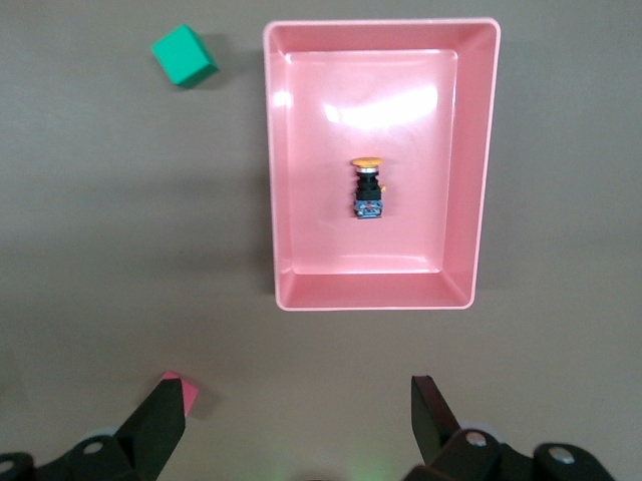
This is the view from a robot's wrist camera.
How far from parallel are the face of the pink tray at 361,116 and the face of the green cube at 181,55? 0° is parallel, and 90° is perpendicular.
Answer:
2°.
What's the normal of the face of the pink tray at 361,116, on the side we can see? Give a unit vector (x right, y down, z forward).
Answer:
[-0.02, 0.28, -0.96]
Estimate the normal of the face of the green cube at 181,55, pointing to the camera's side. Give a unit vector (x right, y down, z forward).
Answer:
[-0.02, 0.32, -0.95]
